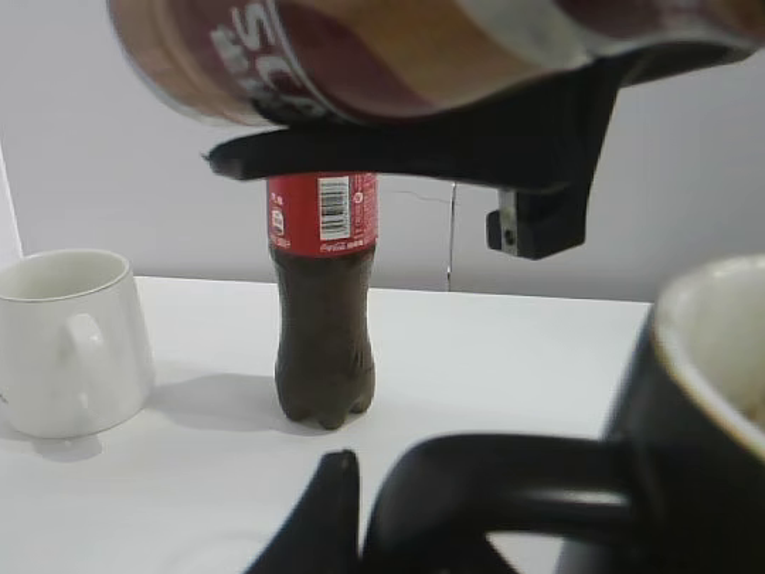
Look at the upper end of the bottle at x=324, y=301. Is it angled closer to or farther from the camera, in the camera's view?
closer to the camera
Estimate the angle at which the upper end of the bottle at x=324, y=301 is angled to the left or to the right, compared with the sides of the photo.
0°
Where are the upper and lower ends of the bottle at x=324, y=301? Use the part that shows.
x=323, y=173 and x=325, y=428
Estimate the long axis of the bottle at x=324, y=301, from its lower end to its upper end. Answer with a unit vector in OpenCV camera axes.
(0.03, -0.92, -0.39)
